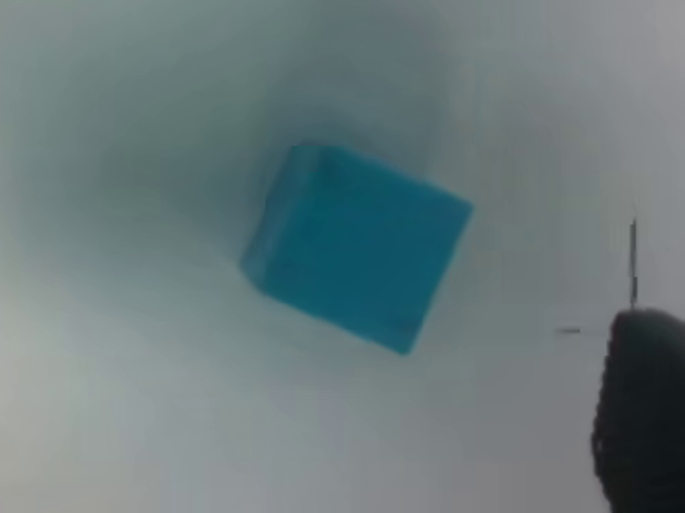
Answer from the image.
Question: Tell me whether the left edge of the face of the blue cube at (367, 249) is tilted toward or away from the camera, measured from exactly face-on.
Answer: toward

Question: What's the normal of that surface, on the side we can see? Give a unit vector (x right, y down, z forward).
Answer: (0.19, 0.15, -0.97)

